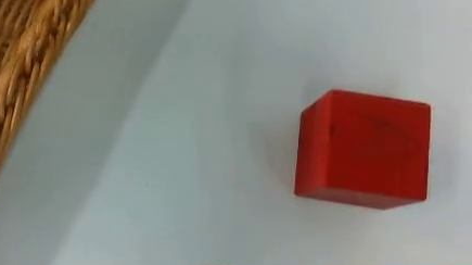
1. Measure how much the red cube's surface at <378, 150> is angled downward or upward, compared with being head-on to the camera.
Upward by 12°
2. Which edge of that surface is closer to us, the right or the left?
The left edge
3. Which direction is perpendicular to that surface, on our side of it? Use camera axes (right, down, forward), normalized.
(0.20, -0.22, -0.96)
